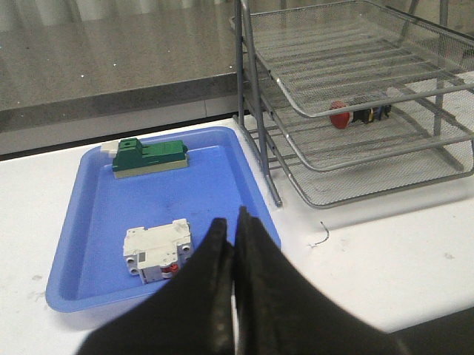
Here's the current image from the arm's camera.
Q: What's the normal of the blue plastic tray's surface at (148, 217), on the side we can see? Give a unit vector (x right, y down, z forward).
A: [-0.08, -0.80, -0.60]
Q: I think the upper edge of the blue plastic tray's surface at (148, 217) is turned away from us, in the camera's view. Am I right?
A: yes
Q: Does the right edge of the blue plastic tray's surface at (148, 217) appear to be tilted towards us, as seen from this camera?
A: yes
